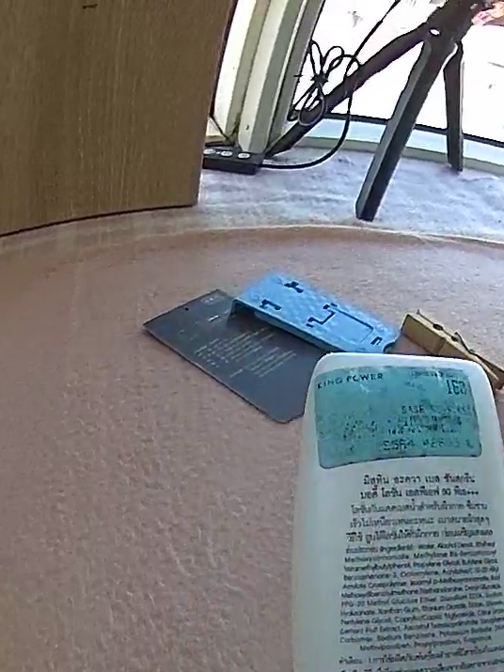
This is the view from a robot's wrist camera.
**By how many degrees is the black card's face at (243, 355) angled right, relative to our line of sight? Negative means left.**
6

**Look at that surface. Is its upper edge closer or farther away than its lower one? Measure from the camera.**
Farther away

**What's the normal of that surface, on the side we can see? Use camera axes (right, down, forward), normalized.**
(0.08, -0.79, -0.61)

